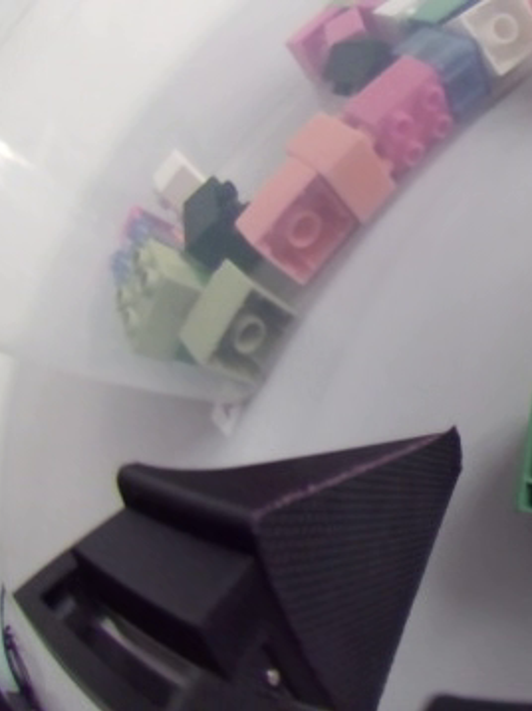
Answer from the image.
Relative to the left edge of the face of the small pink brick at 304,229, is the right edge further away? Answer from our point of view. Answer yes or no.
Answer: Yes.
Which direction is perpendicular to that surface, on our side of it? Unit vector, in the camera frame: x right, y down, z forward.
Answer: (0.50, 0.51, -0.70)
